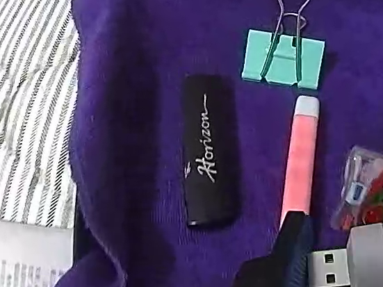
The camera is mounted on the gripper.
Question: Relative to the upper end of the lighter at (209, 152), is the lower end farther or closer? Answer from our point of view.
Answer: Closer

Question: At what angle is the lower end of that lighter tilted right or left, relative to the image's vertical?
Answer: Right by 1 degree

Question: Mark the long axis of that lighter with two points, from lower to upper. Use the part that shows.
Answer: (213, 229) and (209, 74)

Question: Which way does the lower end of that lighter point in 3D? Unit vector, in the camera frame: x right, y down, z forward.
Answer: x=-0.01, y=0.87, z=-0.50

